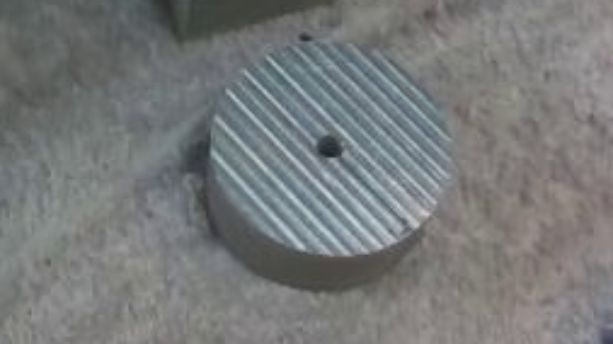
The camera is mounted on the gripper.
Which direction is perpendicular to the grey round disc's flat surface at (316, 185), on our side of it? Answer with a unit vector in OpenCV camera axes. (0.10, -0.30, -0.95)
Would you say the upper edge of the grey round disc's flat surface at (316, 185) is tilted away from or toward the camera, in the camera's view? Away
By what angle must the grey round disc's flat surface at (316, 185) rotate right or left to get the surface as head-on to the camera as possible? Turn it left by 7 deg
